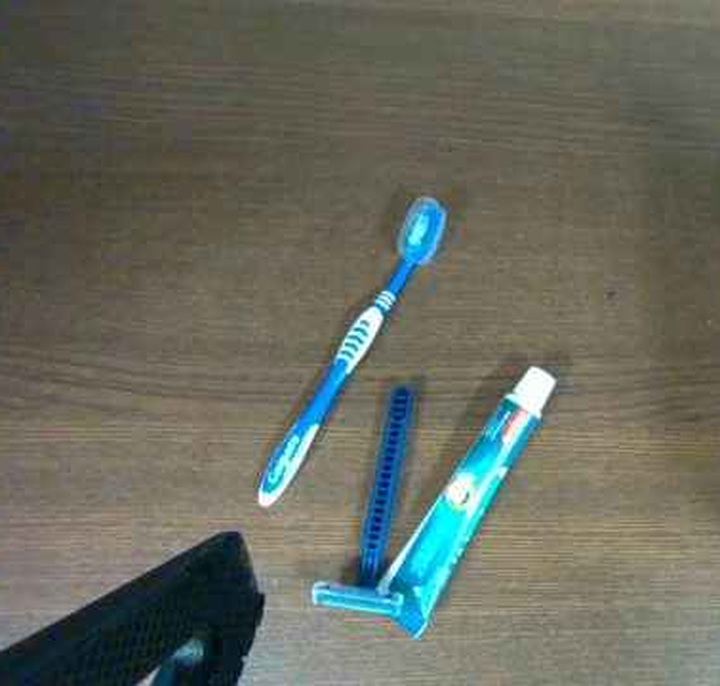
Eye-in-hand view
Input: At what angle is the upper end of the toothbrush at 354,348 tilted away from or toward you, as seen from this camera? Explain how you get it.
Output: Ends: upper 443,205; lower 258,504
Axis, lower to upper (right, down, forward): [0.50, -0.86, 0.12]
Result: 7 degrees away from me.
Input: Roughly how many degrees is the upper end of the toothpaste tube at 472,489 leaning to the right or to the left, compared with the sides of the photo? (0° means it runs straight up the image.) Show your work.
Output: Ends: upper 543,370; lower 392,622
Result: 31 degrees to the right.
